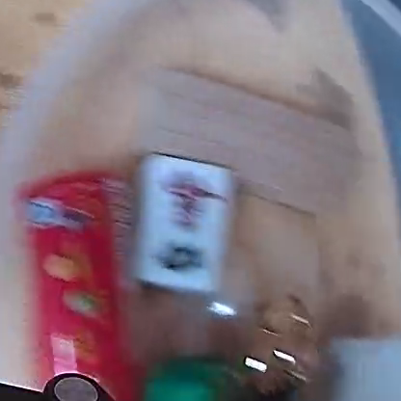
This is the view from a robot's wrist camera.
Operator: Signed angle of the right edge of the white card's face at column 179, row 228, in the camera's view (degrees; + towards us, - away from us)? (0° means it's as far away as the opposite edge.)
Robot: -20
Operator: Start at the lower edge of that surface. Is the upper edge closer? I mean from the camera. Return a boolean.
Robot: false
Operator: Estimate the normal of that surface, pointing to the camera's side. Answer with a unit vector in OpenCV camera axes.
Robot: [0.37, -0.21, -0.90]
